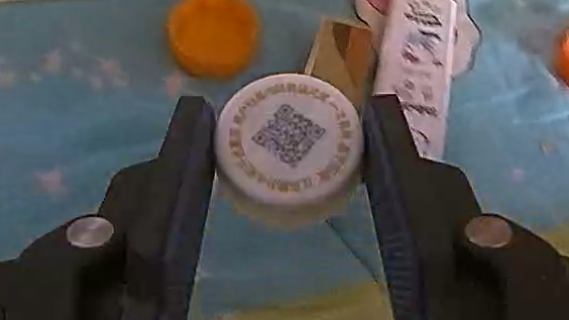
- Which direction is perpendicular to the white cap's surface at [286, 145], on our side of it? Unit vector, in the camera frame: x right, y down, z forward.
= [0.03, -0.28, -0.96]
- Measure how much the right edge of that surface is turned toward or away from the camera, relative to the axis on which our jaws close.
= away by 2 degrees
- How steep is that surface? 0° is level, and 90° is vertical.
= 12 degrees
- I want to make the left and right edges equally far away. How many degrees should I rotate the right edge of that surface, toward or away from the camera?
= turn it toward the camera by 2 degrees
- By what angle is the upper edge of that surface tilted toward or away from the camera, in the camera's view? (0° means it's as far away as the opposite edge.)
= away by 17 degrees
